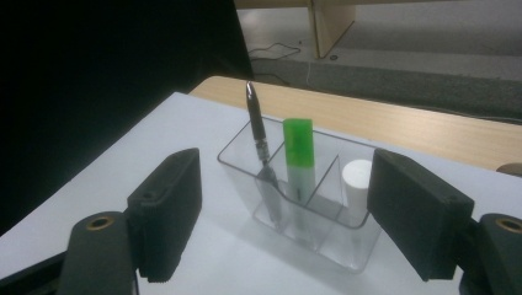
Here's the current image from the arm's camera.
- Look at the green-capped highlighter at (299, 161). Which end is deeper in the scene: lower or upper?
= Lower.
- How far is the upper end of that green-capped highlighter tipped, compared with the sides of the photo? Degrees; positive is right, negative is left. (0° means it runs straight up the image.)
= -3
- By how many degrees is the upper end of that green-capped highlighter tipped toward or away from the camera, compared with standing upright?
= Away by 27 degrees.
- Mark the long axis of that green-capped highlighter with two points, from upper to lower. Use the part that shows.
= (297, 118) and (302, 204)
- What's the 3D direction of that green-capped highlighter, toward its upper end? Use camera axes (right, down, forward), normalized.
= [-0.10, -0.95, -0.31]
